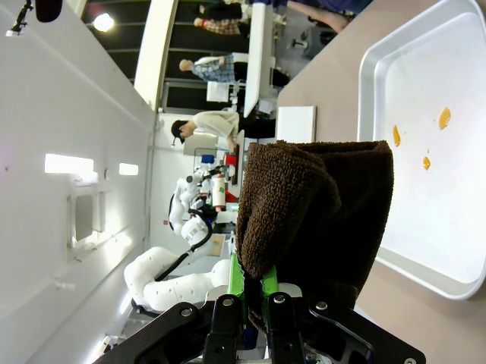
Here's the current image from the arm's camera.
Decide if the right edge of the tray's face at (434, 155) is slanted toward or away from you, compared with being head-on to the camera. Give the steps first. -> Normal (right, down, forward): [-0.99, -0.07, -0.15]
Result: Toward
